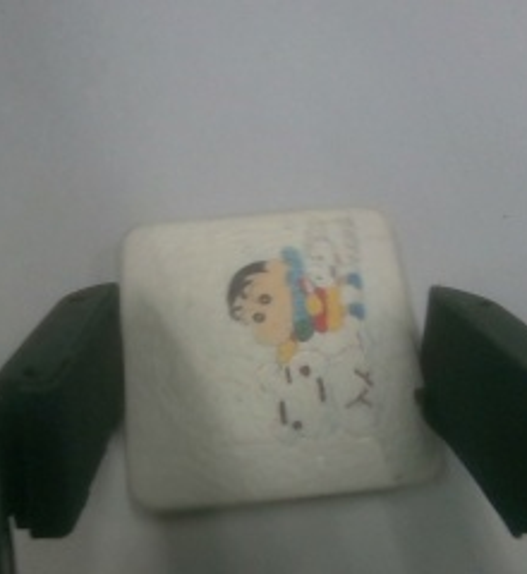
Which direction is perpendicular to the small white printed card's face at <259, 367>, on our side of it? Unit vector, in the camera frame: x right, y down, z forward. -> (0.08, -0.28, -0.96)
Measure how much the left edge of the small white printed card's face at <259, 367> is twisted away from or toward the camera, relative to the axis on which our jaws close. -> 0 deg.
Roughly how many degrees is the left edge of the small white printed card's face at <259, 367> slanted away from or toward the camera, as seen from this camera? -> Toward the camera by 4 deg.
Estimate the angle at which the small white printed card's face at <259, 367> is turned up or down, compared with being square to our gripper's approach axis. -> Up by 33 deg.
